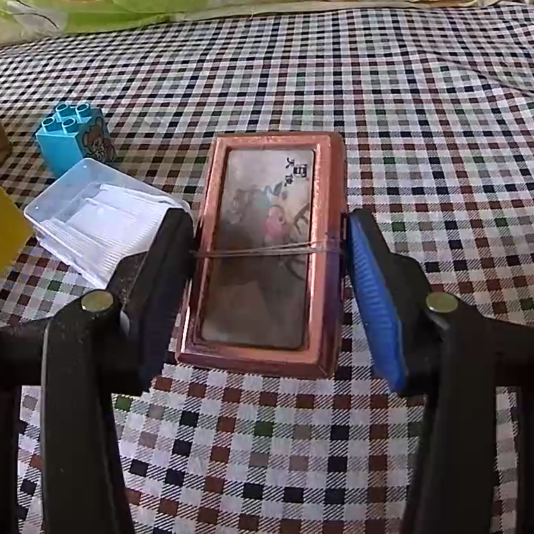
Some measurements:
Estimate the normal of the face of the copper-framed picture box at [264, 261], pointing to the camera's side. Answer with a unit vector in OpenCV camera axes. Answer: [-0.19, -0.27, -0.94]
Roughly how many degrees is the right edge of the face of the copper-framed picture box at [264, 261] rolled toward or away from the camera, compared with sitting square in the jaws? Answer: 11° toward the camera.
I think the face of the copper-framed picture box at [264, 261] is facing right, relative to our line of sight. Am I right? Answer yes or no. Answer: No.
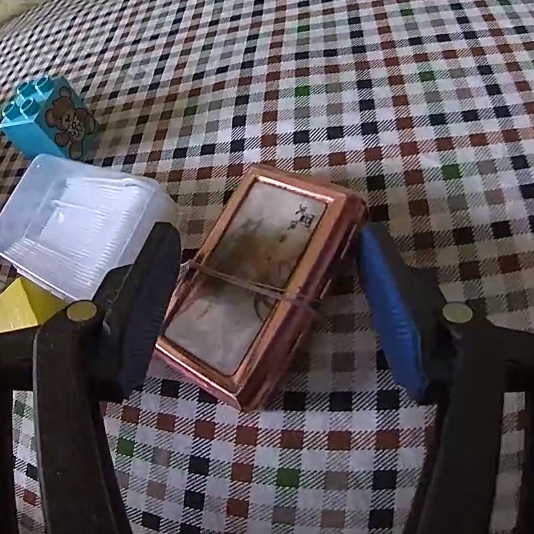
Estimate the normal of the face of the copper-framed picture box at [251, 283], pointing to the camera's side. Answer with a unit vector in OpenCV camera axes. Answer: [-0.32, -0.34, -0.89]
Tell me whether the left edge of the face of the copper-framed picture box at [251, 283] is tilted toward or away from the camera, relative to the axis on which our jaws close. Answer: Away from the camera.
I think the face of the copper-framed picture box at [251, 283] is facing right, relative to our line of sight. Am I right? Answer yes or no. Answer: No.
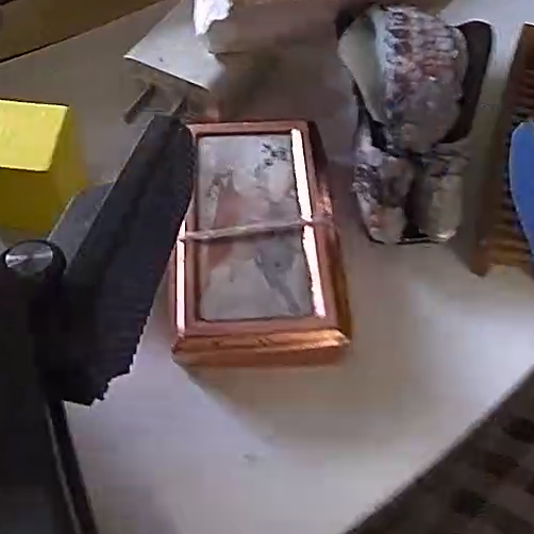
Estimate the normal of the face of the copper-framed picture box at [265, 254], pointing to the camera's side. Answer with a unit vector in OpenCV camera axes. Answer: [-0.03, -0.49, -0.87]
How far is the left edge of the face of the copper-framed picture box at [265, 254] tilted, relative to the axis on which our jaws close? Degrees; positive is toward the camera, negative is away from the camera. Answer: 3
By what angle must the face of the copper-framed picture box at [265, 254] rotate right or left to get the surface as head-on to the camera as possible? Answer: Turn it 2° right.
